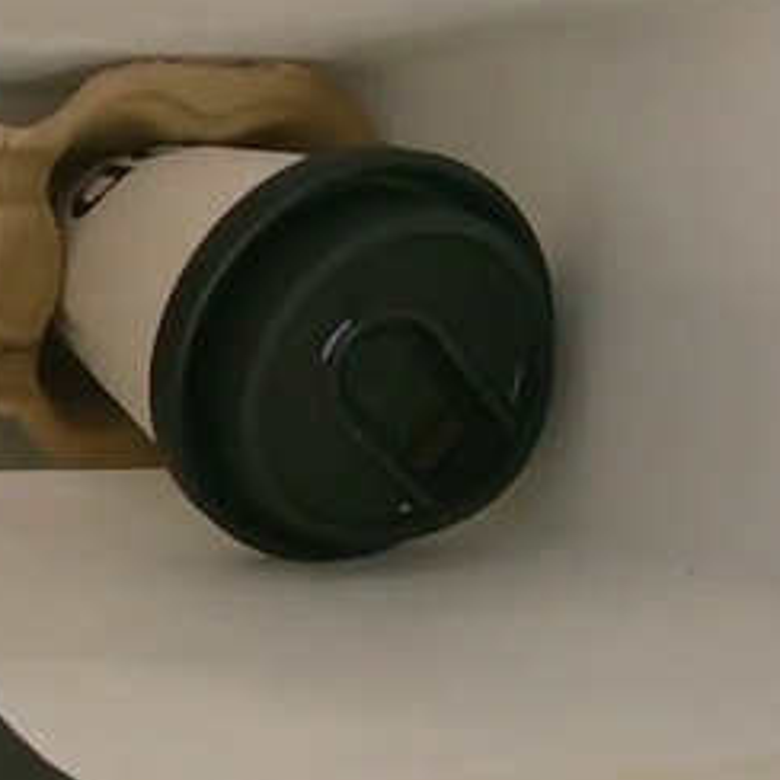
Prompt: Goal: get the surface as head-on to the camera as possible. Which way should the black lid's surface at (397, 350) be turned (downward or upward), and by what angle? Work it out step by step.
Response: Normal (right, down, forward): x=0.52, y=0.23, z=-0.83
Result: turn it 14 degrees upward

